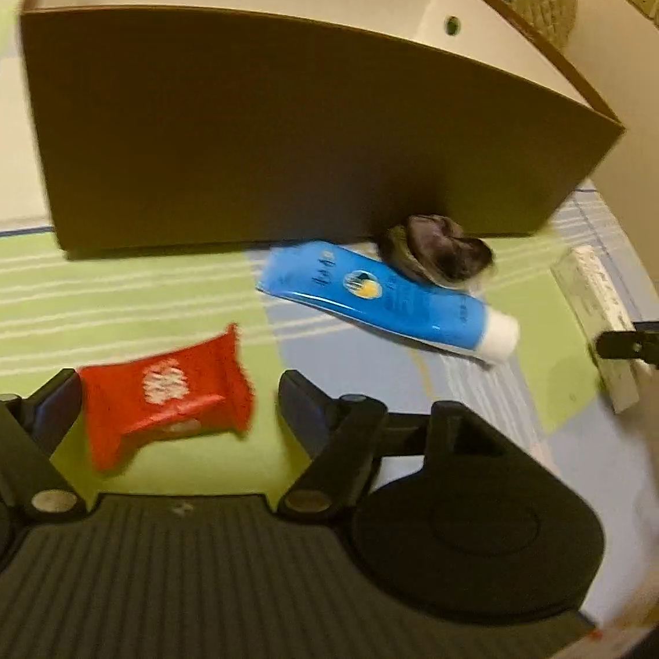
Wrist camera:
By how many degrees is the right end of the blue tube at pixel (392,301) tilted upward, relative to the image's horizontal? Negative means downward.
-20
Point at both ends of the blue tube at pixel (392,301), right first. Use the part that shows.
(514,348) and (266,256)
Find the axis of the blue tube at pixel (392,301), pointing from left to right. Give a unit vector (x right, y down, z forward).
(0.94, 0.35, 0.05)
